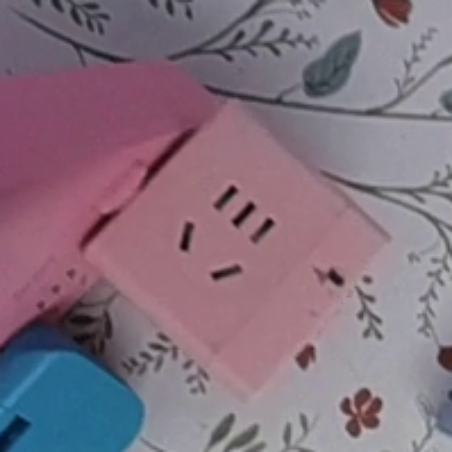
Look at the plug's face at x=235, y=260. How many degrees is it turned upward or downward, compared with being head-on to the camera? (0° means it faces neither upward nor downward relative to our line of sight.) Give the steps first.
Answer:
Normal (right, down, forward): x=0.04, y=-0.15, z=-0.99
Result: 6 deg upward
